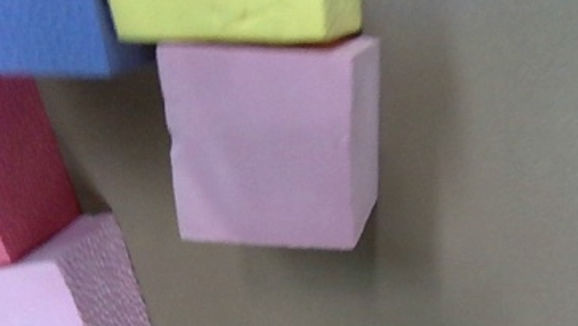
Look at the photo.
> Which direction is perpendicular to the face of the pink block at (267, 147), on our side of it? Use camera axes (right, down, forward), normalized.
(-0.29, 0.26, -0.92)
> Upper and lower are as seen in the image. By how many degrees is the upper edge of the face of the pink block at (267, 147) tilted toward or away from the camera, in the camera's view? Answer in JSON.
{"direction": "toward", "degrees": 14}
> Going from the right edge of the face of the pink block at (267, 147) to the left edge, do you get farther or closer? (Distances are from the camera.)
farther
